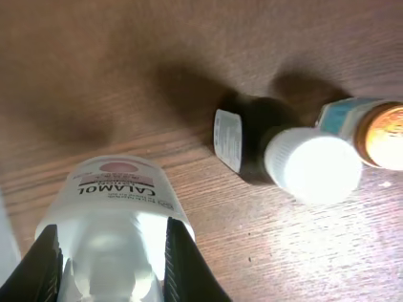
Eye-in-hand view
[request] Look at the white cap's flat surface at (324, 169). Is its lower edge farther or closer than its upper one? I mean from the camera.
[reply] farther
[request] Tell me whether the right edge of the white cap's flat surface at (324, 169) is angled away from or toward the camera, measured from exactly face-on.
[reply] away from the camera
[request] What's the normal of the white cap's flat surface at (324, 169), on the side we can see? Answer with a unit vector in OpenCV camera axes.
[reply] x=0.21, y=0.23, z=-0.95
